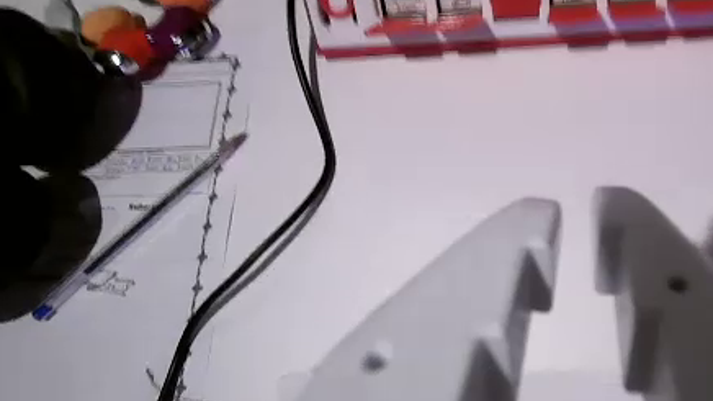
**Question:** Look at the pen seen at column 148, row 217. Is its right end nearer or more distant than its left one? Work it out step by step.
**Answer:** Ends: right column 245, row 134; left column 35, row 318
Axis, left to right (right, down, forward): x=0.72, y=-0.69, z=-0.13
Result: Nearer.

